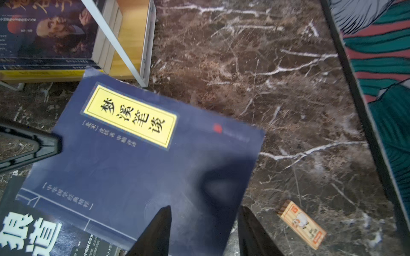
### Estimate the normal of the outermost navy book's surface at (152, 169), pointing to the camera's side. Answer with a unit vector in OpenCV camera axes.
(0.01, -0.22, -0.98)

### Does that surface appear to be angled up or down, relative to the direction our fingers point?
Up.

